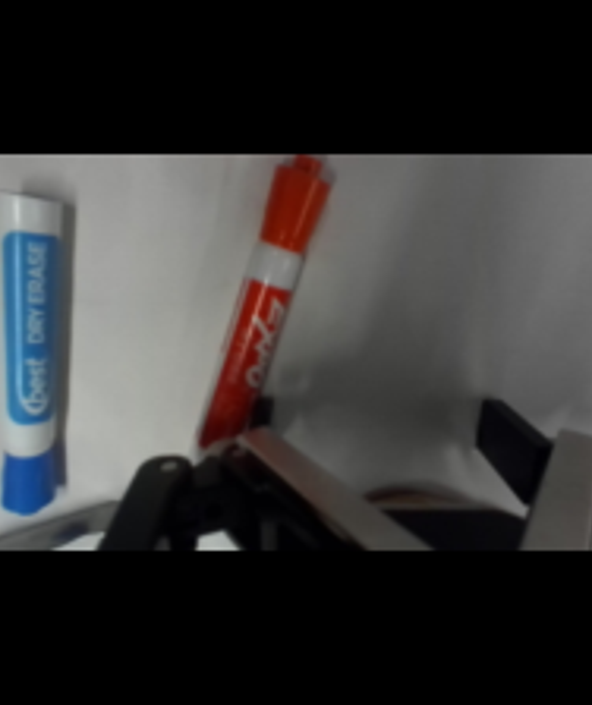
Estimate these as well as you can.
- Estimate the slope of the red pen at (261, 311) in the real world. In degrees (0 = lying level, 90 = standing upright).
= 2°
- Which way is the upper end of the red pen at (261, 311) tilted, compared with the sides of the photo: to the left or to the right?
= To the right
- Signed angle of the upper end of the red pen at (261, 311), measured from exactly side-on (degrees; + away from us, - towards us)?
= -8
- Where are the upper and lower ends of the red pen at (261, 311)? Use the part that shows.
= (310, 158) and (215, 455)
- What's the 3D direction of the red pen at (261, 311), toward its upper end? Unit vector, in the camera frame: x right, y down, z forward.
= [0.32, -0.93, -0.20]
